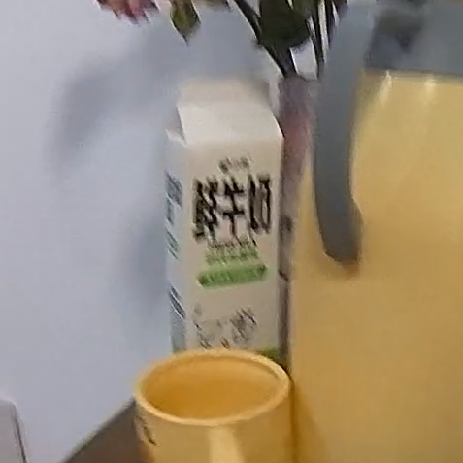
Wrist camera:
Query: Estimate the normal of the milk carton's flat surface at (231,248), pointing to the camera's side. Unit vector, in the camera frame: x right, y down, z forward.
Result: (0.25, 0.21, -0.95)
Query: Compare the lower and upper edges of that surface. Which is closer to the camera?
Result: upper
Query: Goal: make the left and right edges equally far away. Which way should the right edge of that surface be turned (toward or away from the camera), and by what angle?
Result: turn it 15° toward the camera
